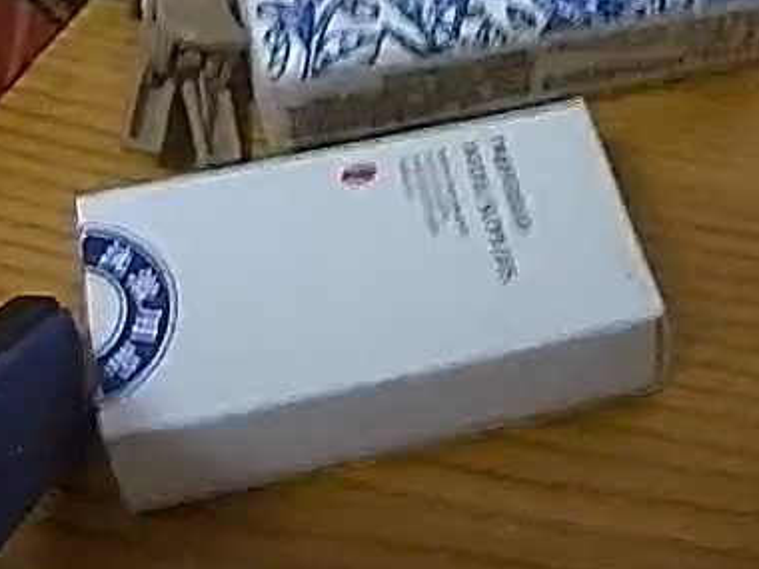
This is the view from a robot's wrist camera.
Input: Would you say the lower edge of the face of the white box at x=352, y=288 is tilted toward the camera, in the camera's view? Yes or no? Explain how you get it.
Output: Normal (right, down, forward): x=-0.09, y=-0.52, z=-0.85
Result: Yes
